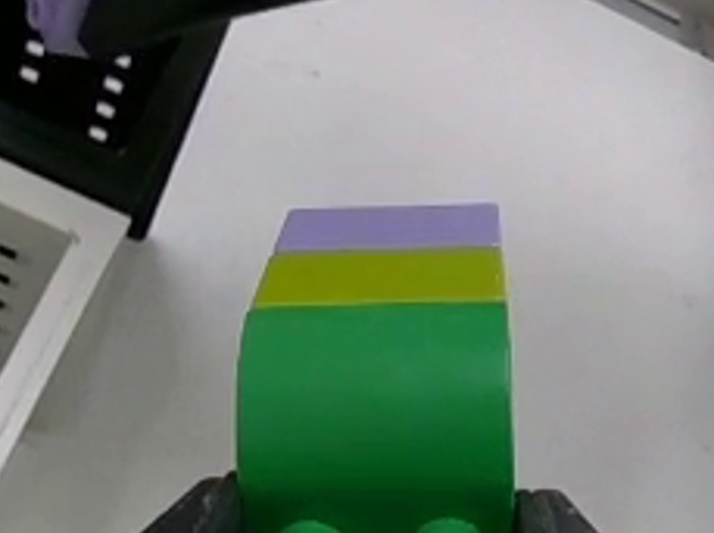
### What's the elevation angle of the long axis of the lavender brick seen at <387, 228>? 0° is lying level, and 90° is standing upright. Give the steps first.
Ends: right <500, 226>; left <275, 231>
Axis, left to right (right, down, forward): (1.00, -0.03, -0.05)
Up: (0.36, -0.59, -0.72)
Result: 24 degrees

